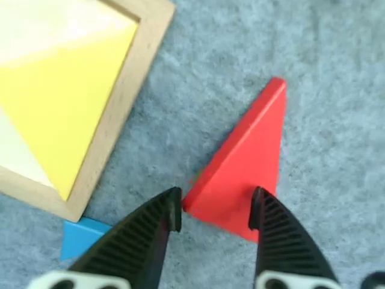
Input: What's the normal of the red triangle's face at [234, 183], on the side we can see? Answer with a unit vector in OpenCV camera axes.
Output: [0.19, 0.48, -0.86]
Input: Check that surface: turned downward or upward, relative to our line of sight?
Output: Downward
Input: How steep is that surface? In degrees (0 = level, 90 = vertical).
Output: 16 deg
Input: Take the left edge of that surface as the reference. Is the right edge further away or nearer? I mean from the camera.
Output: Further away
